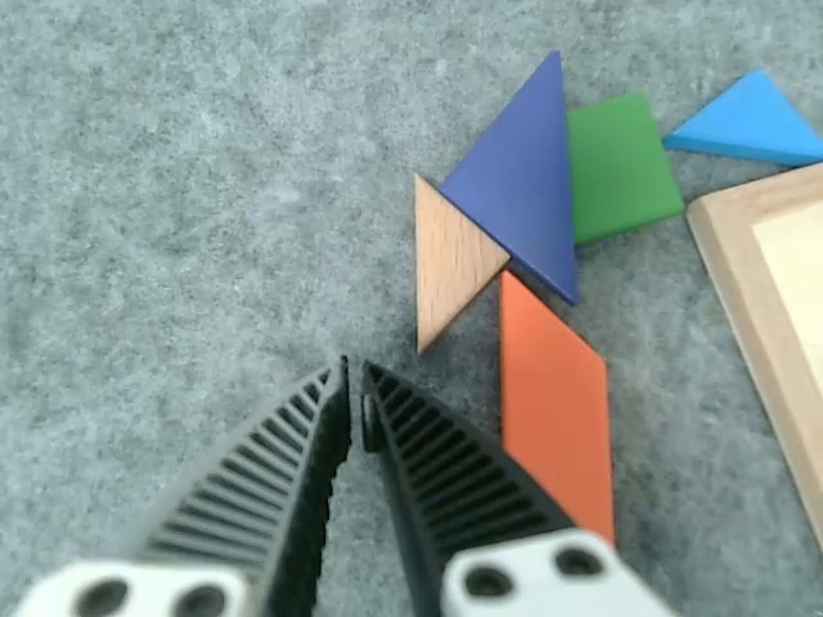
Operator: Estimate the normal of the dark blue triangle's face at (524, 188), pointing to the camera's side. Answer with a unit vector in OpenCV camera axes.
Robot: [-0.10, -0.02, -0.99]
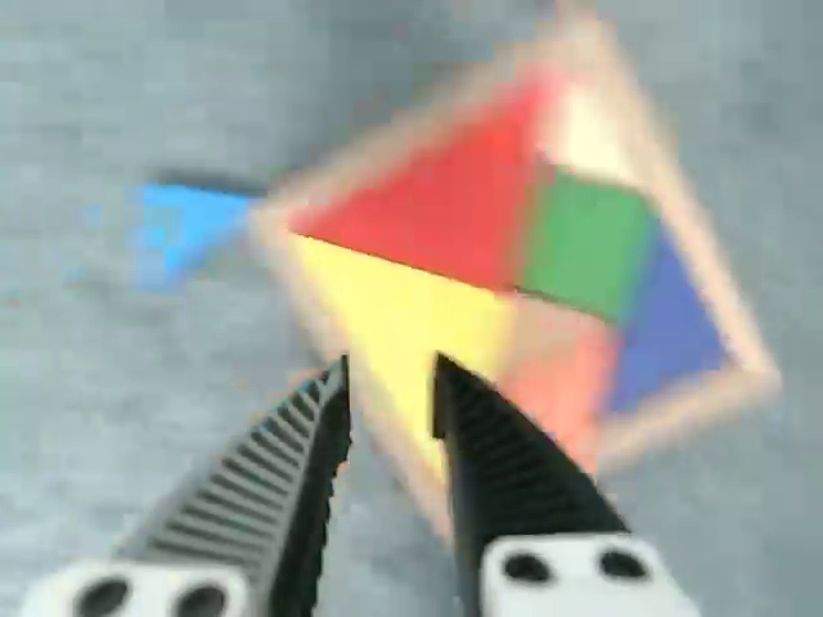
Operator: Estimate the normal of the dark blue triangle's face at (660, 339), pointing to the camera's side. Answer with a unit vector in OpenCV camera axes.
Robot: [0.04, 0.26, -0.97]
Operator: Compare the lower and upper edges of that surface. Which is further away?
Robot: the lower edge
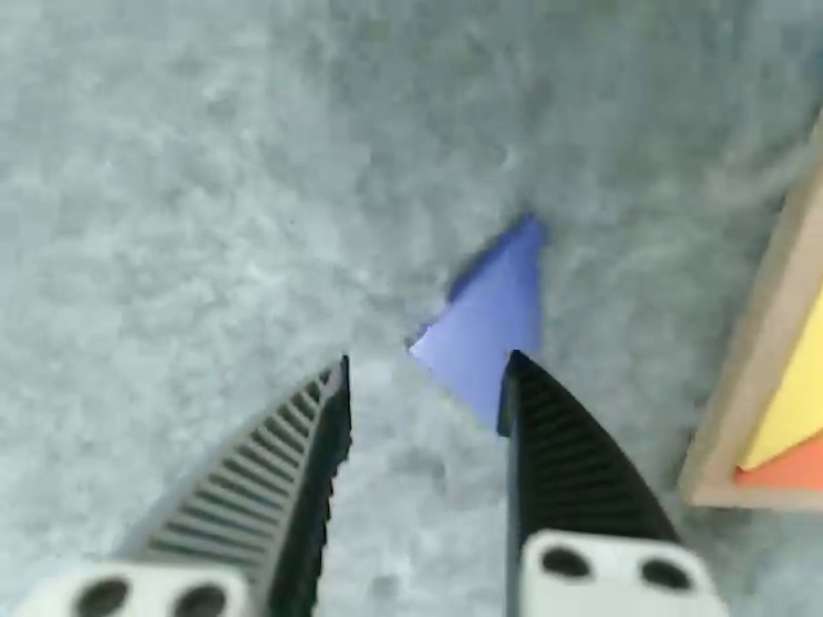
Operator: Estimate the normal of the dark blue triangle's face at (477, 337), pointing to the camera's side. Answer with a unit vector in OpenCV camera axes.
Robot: [-0.02, 0.51, -0.86]
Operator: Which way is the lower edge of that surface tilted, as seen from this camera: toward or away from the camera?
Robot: away from the camera
